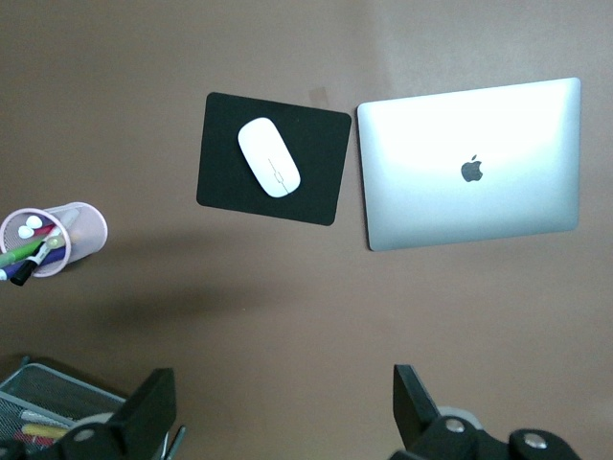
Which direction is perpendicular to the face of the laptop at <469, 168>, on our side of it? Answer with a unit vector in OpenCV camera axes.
[-0.04, 0.19, -0.98]
